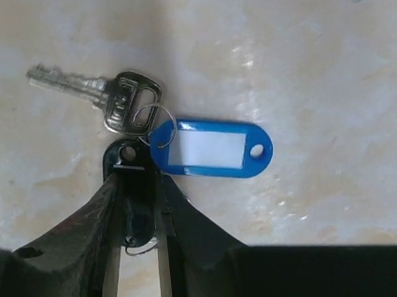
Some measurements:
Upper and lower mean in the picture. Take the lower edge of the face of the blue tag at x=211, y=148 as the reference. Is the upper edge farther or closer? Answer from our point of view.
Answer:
Closer.
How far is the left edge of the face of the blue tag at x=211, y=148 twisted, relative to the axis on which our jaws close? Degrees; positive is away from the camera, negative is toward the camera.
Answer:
3
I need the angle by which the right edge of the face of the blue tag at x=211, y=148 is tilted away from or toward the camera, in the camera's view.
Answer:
Away from the camera by 7°.
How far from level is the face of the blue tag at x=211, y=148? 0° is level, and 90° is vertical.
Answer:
2°.
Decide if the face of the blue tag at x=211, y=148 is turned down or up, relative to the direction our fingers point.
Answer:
Up.
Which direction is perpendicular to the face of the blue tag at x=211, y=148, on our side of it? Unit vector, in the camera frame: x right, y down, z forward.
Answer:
x=0.08, y=0.28, z=-0.96
